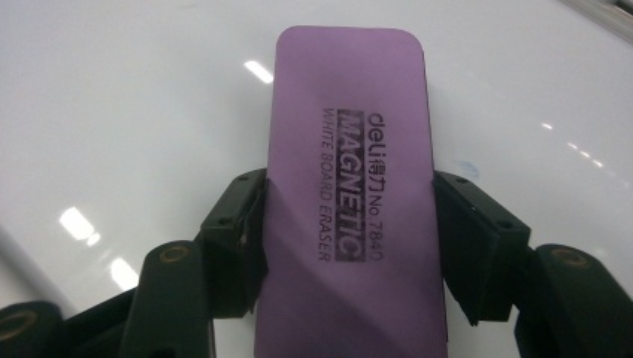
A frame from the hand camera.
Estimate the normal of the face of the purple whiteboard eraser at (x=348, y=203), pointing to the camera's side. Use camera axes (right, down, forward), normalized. [0.01, -0.24, -0.97]
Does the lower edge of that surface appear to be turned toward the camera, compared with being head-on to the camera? Yes
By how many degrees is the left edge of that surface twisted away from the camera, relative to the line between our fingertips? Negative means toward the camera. 0
